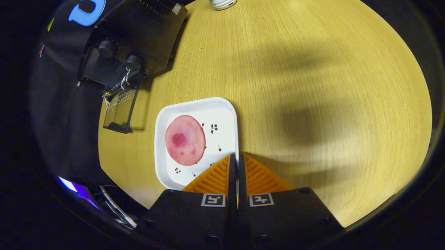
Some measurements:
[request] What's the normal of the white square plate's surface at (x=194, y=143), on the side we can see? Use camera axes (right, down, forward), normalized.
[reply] (-0.44, -0.08, -0.89)
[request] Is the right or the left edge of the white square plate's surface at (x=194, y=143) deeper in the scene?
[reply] Left
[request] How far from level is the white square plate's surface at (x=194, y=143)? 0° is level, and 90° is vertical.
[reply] 5 degrees
